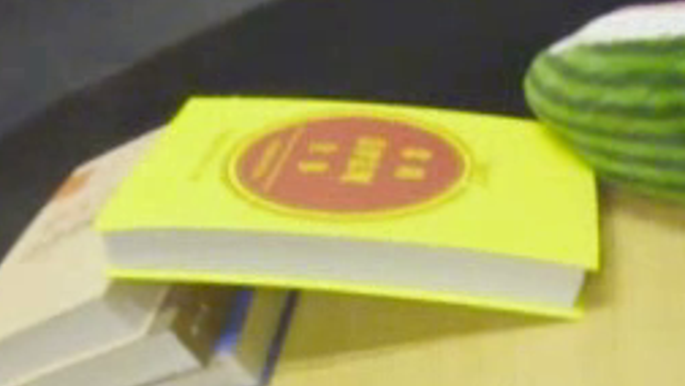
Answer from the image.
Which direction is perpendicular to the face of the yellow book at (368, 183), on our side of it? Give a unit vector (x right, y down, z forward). [0.02, -0.85, -0.53]
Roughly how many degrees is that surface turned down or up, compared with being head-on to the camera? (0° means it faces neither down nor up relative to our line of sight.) 59° up
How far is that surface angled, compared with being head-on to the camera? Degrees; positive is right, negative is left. 5
